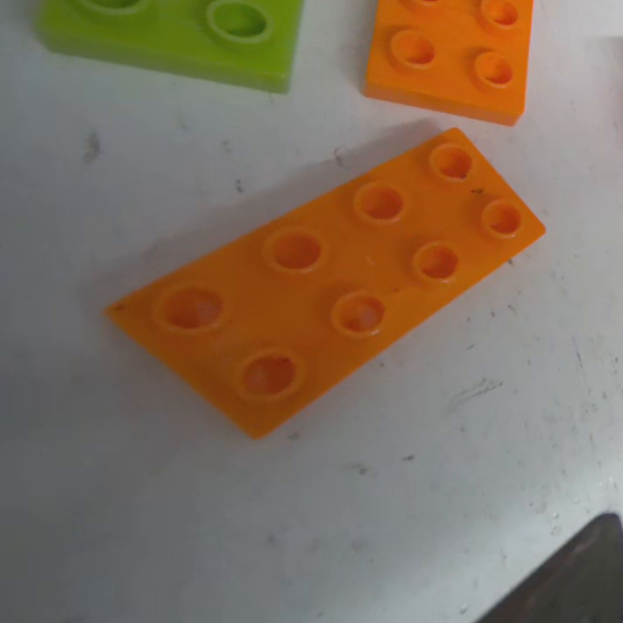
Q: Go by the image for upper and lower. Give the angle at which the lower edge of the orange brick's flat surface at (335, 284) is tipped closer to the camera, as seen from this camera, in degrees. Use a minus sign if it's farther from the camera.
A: 8
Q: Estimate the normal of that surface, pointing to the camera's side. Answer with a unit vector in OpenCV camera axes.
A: x=0.01, y=-0.11, z=-0.99
